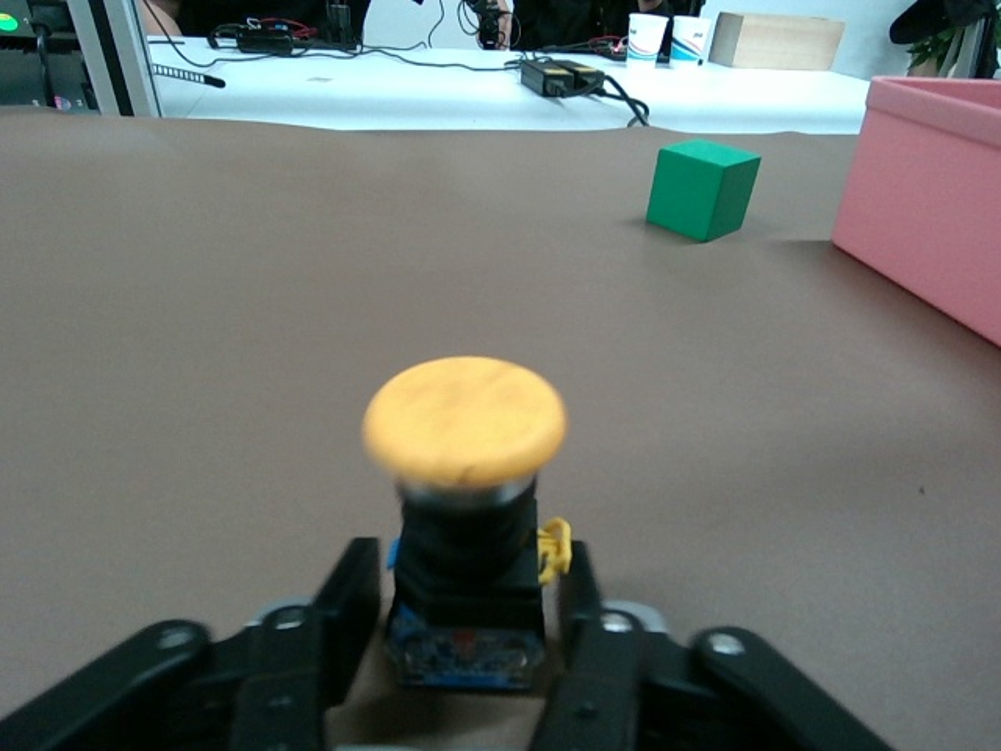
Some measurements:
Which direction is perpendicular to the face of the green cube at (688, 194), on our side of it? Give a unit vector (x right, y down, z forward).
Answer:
x=-0.75, y=0.32, z=-0.58
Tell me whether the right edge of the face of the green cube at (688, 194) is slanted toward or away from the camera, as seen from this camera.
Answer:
toward the camera
